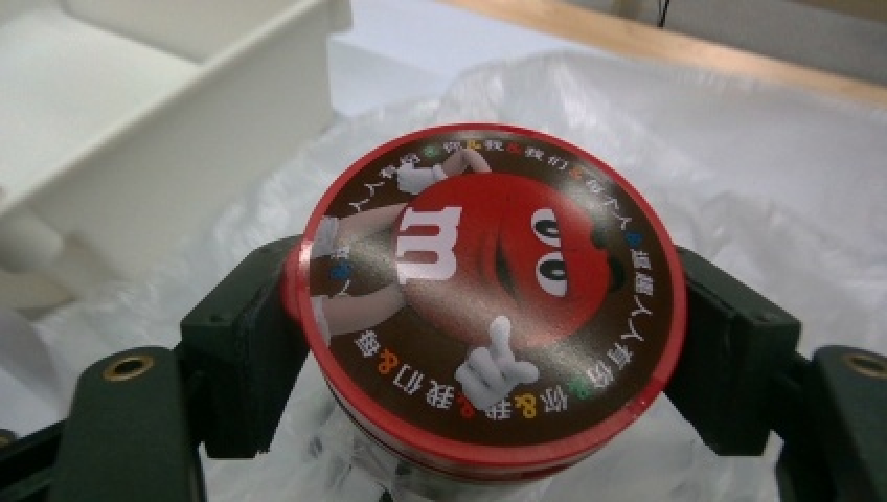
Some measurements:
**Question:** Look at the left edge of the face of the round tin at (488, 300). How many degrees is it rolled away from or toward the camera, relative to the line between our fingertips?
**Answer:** toward by 2°

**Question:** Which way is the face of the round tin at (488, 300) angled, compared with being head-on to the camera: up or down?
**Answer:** up

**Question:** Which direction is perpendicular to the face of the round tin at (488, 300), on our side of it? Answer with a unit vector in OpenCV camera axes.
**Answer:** x=0.05, y=-0.51, z=-0.86

